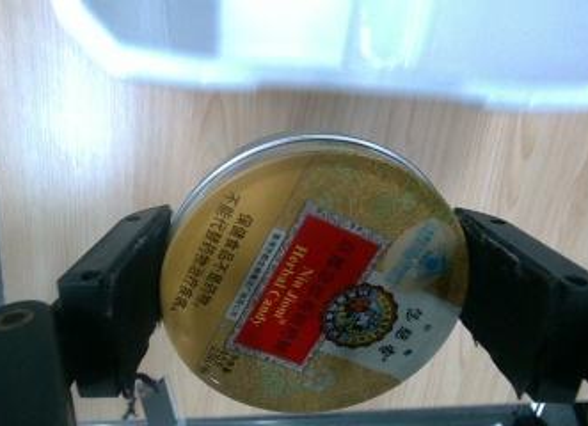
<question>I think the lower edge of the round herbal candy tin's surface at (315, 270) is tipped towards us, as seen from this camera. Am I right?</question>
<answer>no</answer>
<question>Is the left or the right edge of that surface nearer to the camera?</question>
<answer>left</answer>
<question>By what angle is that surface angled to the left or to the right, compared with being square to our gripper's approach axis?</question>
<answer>2 degrees right</answer>
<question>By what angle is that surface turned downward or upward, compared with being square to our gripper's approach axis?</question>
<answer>1 degree down</answer>
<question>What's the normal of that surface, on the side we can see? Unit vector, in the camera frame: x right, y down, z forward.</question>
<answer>(0.10, 0.33, -0.94)</answer>
